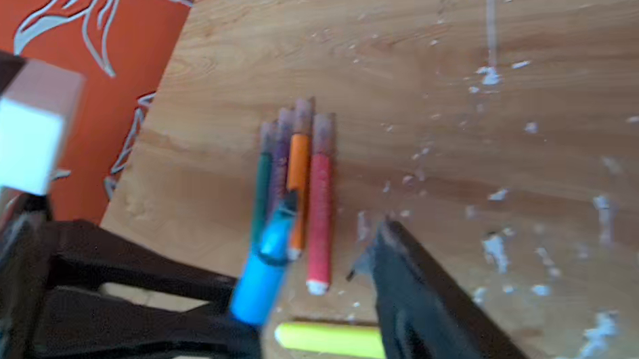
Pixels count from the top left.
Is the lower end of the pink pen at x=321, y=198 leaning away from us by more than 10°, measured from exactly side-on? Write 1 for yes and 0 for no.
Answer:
0
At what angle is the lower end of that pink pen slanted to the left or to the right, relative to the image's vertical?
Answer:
Left by 2°.
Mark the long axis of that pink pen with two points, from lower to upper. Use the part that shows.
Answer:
x=317, y=295 and x=324, y=113
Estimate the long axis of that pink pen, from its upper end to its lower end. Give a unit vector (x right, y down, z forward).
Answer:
(-0.08, 0.91, -0.40)
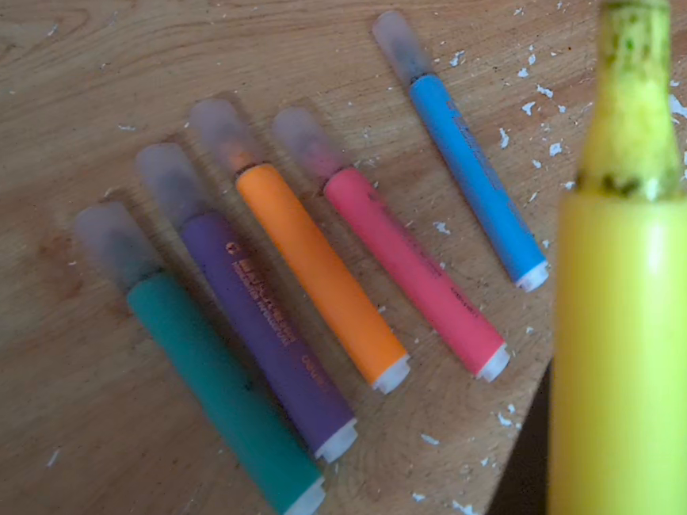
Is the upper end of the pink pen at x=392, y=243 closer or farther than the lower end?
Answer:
Farther.
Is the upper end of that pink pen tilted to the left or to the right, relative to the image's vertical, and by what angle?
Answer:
Left by 39°.
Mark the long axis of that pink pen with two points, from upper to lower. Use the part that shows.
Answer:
x=282, y=110 and x=499, y=373
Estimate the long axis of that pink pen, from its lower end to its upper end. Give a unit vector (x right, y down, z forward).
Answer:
(-0.60, -0.73, 0.32)
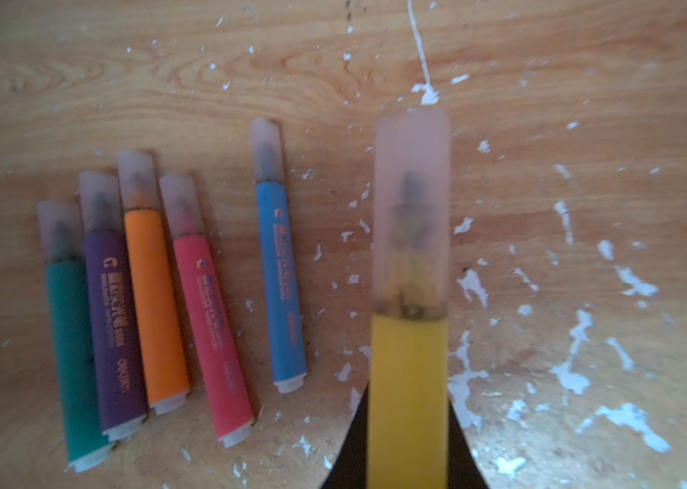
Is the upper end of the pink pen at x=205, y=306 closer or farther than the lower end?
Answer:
Farther.
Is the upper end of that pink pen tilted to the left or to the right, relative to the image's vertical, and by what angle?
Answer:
Left by 14°.
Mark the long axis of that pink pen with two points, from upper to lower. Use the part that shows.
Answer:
x=172, y=174 and x=239, y=442
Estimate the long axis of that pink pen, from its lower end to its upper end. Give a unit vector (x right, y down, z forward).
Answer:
(-0.36, -0.90, 0.26)
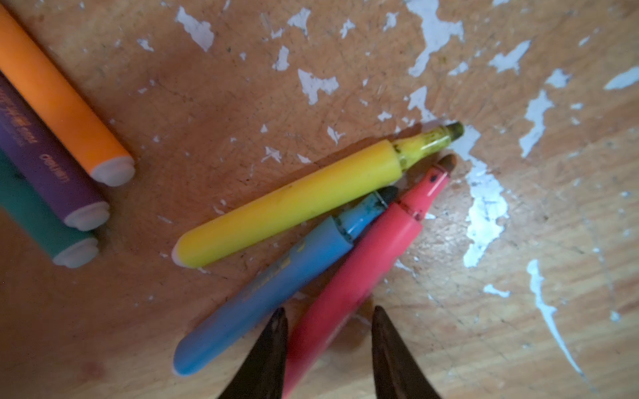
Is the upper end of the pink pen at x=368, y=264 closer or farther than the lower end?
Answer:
Closer.
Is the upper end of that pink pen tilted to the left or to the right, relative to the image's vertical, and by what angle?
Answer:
Right by 38°.
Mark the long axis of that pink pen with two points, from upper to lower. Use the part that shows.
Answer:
x=452, y=154 and x=274, y=387
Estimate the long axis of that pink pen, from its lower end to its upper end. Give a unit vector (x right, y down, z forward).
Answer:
(0.59, -0.79, -0.16)
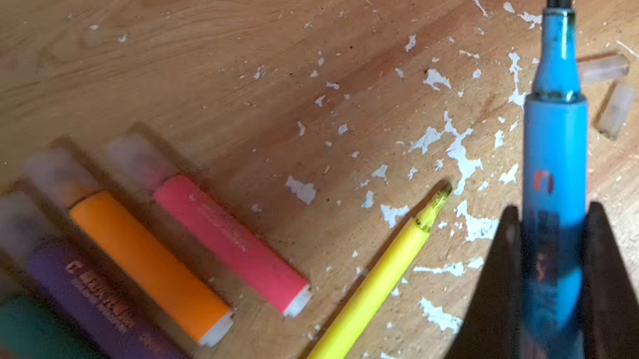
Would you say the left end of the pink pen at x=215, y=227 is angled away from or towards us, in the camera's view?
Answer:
Away.
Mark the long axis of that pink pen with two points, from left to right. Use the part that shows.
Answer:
x=115, y=139 and x=304, y=307
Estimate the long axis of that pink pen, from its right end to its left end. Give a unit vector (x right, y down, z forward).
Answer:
(-0.72, -0.65, 0.24)
